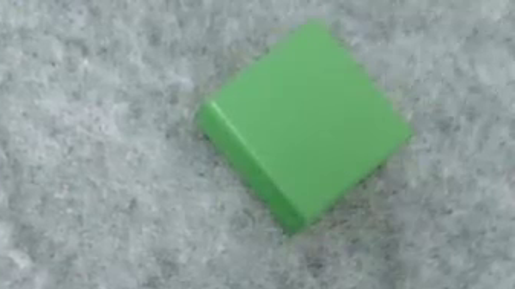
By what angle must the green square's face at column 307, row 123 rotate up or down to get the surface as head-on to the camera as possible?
turn it 26° down

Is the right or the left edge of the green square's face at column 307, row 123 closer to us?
left

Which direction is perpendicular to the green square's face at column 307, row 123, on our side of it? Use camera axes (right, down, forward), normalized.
x=0.38, y=-0.38, z=-0.84

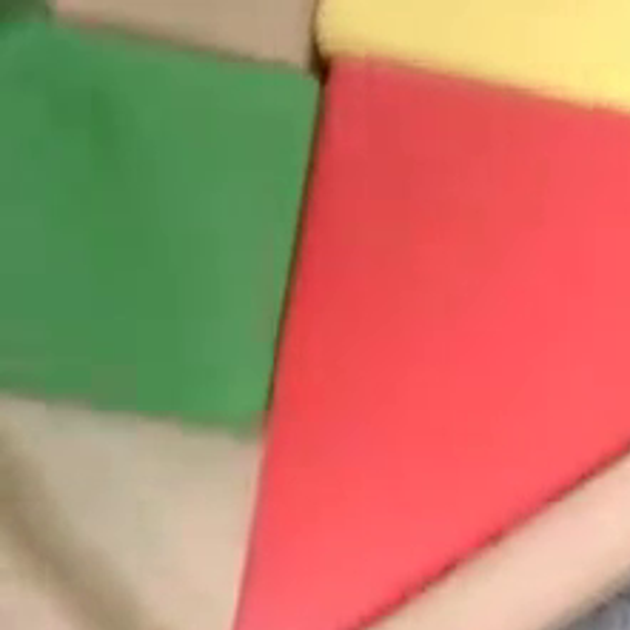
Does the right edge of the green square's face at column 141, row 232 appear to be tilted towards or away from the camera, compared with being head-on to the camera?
towards

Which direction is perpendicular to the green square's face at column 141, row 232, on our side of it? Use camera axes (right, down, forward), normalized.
x=-0.25, y=-0.25, z=-0.93

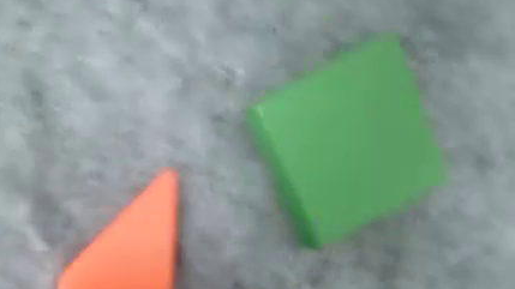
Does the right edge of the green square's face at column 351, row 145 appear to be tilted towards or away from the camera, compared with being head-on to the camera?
away

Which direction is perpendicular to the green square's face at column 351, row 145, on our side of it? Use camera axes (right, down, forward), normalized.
x=0.32, y=0.00, z=-0.95

